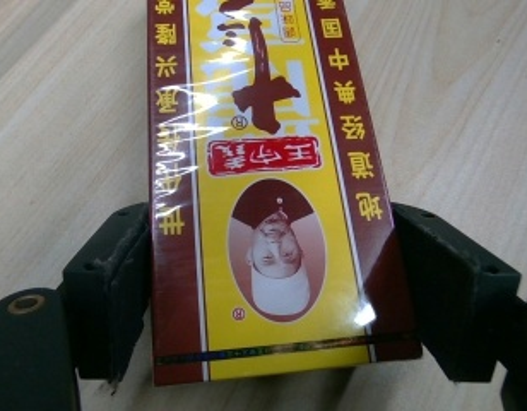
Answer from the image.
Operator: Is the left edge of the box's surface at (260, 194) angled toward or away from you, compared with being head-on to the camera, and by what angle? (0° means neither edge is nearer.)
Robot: Toward by 5 degrees
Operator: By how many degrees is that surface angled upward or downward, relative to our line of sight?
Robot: Up by 18 degrees
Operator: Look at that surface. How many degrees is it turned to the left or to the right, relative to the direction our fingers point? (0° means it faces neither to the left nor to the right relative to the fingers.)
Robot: Right by 1 degree
